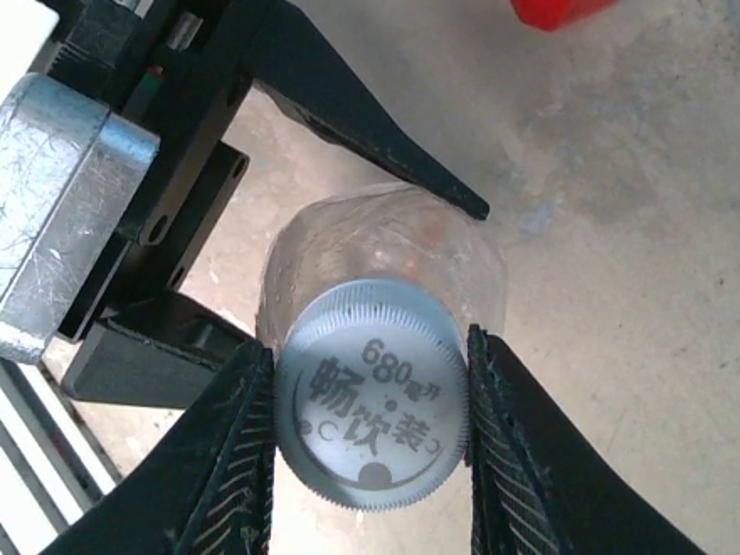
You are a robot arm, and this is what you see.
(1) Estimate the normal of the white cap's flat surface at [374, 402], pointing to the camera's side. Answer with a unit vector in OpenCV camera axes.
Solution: (0.05, 0.12, -0.99)
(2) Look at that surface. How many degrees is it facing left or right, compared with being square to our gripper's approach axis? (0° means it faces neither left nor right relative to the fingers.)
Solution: right by 4 degrees
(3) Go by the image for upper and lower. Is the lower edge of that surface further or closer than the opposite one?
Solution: further
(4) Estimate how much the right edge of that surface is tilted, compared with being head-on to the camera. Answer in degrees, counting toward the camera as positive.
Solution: -3
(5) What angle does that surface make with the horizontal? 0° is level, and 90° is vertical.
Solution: 6 degrees
